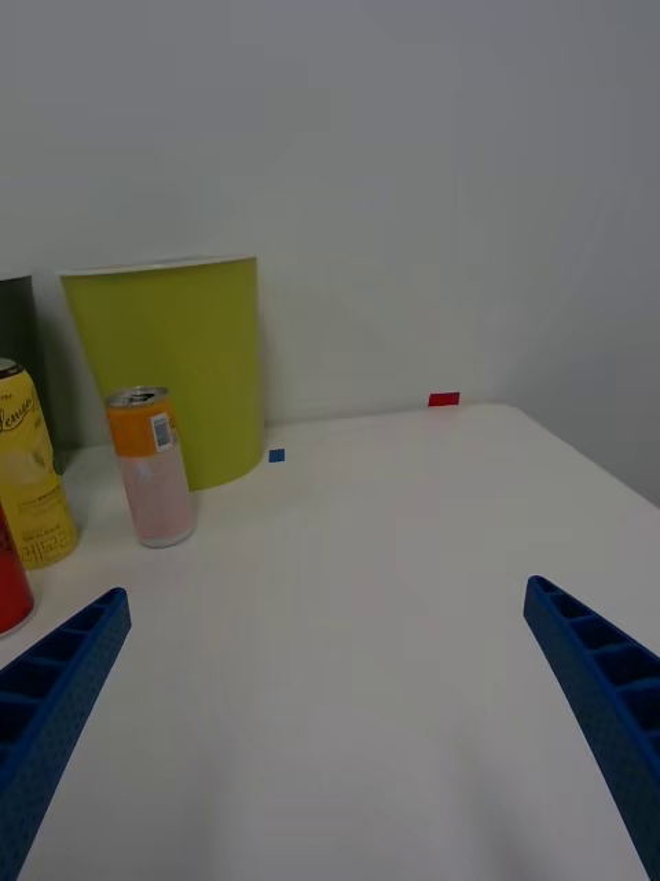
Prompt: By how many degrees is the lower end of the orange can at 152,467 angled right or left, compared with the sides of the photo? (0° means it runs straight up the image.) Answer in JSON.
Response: {"direction": "right", "degrees": 12}

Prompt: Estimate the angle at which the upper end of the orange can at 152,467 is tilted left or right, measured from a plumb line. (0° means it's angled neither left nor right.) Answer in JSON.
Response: {"direction": "none", "degrees": 0}

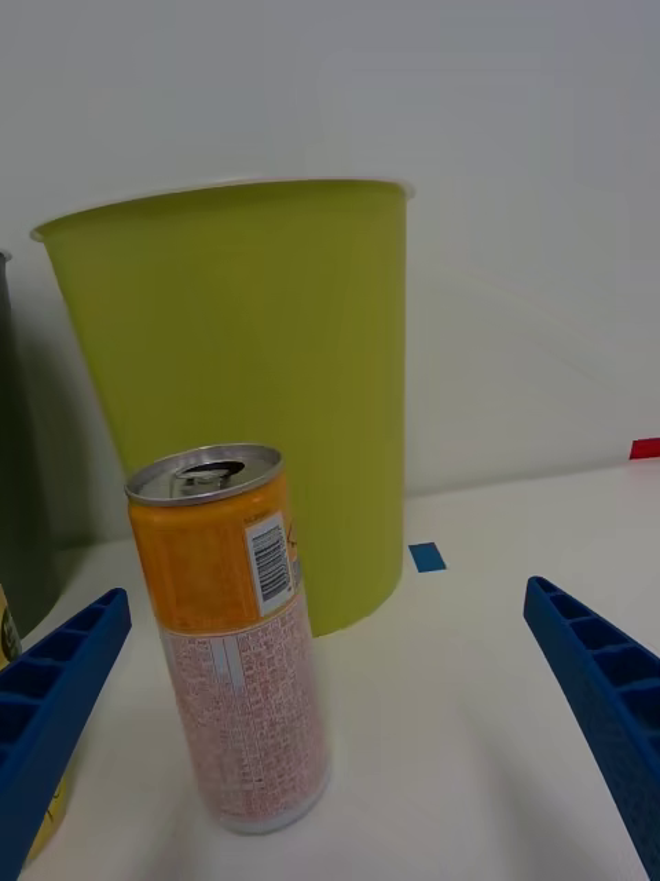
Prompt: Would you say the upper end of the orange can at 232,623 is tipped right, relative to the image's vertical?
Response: Nope.

